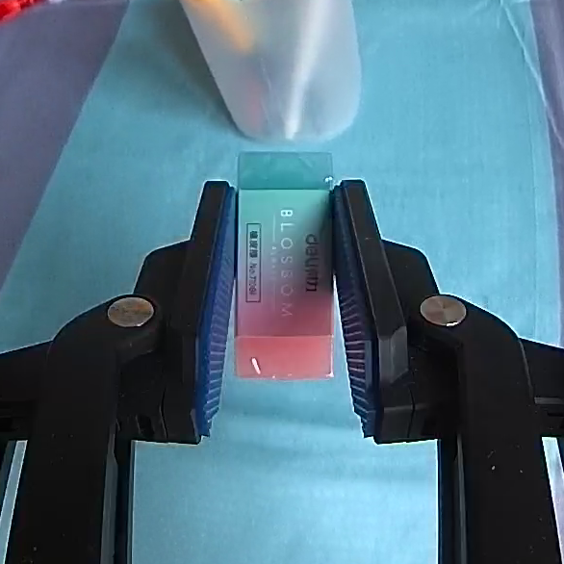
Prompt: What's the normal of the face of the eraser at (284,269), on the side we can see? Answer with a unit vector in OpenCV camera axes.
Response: x=0.04, y=0.16, z=-0.99

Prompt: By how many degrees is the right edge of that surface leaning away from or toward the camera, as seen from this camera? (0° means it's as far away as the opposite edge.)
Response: 3 degrees away from the camera.

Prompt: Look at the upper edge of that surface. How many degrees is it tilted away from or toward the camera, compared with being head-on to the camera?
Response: 8 degrees toward the camera.

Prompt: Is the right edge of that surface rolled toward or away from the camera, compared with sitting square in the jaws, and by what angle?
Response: 2 degrees away from the camera.

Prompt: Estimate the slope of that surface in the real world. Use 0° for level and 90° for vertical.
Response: 34 degrees.

